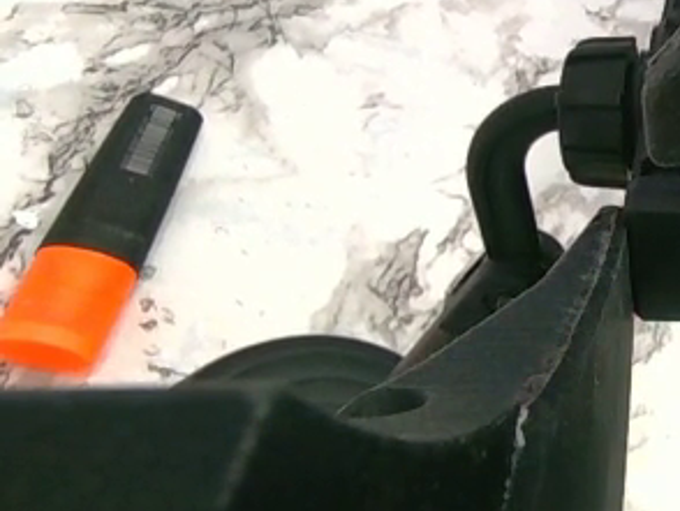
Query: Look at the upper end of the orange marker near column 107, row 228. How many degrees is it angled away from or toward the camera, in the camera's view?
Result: 37 degrees away
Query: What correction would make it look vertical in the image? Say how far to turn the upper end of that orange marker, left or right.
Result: turn it 27 degrees left
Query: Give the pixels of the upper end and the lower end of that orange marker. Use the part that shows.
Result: column 170, row 100 and column 36, row 369
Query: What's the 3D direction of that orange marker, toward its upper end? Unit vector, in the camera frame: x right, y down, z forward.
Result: [0.16, -0.78, 0.61]
